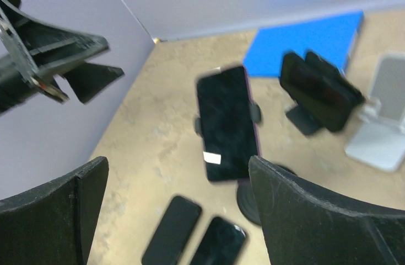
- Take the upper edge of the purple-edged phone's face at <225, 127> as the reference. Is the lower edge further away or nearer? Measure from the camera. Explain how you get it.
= Normal (right, down, forward): x=-0.38, y=-0.14, z=-0.91
Result: nearer
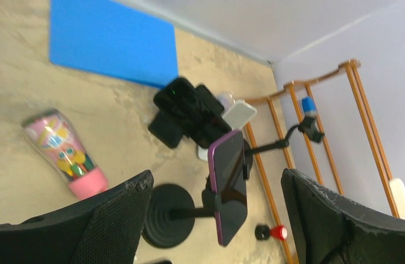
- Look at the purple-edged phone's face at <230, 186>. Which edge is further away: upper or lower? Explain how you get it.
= Normal (right, down, forward): x=0.80, y=0.11, z=-0.59
Result: lower
